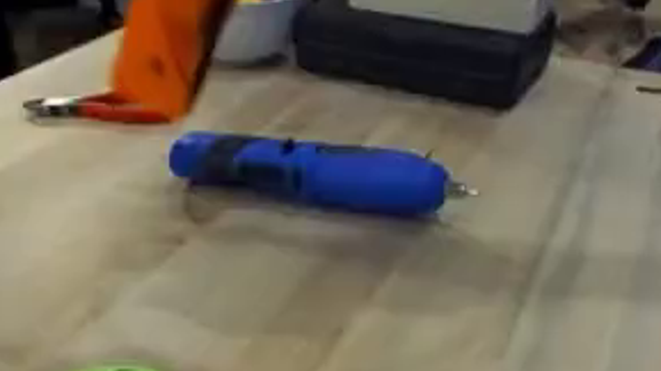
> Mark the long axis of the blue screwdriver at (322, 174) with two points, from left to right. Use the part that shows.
(170, 151) and (471, 197)
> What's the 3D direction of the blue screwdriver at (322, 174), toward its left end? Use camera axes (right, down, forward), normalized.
(-0.96, -0.14, 0.26)
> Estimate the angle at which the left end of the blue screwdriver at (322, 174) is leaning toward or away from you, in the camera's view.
16° away from me.
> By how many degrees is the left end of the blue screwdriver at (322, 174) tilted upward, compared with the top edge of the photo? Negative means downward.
9
